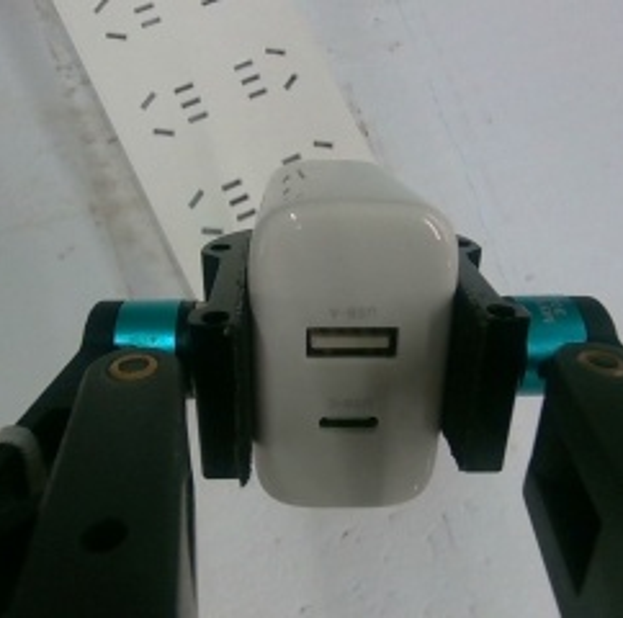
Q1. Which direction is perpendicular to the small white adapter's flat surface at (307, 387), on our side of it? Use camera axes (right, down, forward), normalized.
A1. [-0.05, 0.31, -0.95]

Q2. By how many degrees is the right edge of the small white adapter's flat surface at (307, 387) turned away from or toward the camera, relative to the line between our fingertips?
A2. toward the camera by 5 degrees

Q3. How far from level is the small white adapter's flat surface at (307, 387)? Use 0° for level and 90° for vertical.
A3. 29 degrees

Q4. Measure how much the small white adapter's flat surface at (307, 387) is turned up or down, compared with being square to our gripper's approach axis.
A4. 0 degrees

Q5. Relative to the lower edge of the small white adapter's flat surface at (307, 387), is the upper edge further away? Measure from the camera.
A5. no

